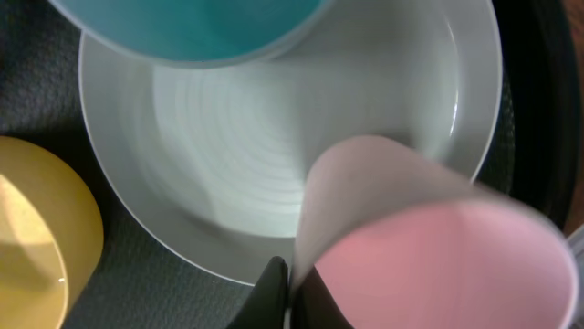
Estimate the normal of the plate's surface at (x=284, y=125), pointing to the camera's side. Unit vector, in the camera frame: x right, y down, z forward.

(-0.04, 0.26, -0.96)

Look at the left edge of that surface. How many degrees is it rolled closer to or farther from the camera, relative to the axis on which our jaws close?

2° farther

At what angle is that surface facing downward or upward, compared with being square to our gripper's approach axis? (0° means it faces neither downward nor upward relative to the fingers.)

9° up

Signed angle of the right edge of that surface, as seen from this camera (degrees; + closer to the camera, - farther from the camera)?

4

